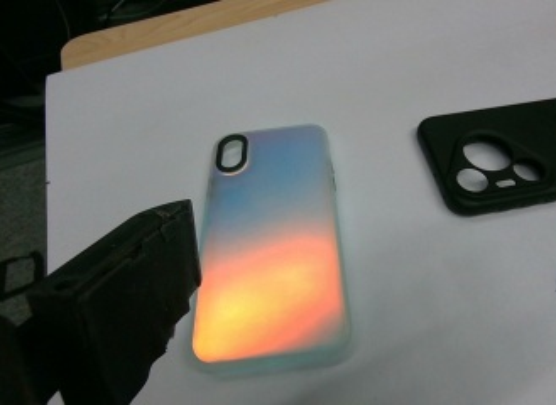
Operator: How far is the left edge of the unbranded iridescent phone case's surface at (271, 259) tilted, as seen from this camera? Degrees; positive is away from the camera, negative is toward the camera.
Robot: 12
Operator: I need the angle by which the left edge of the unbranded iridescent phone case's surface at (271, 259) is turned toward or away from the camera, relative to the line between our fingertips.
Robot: 1° away
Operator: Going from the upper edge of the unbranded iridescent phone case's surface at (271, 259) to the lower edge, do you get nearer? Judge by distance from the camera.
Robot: Yes
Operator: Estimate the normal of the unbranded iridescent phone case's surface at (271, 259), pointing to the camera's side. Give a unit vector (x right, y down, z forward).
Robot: (-0.17, -0.54, -0.82)
